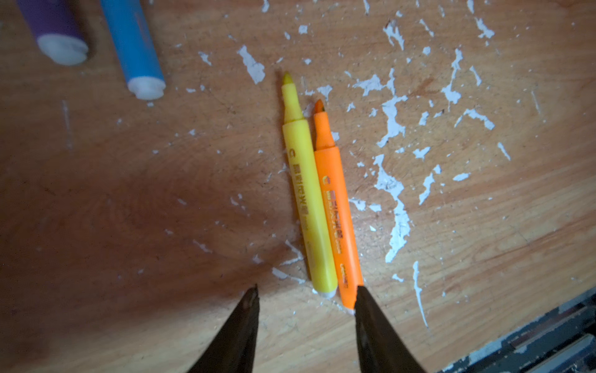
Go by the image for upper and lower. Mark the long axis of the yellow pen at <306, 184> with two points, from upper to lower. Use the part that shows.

<286, 73> and <327, 298>

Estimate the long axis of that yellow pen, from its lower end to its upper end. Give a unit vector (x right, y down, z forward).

x=-0.19, y=-0.97, z=-0.11

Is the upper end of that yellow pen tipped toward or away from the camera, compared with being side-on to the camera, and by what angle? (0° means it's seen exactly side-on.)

Toward by 8°.

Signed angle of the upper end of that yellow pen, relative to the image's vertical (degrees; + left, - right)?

10

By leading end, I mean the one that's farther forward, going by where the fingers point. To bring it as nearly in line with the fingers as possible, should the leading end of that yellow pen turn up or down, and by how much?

Turn it down by 68°.

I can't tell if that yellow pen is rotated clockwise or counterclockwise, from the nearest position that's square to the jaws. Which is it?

Counterclockwise.

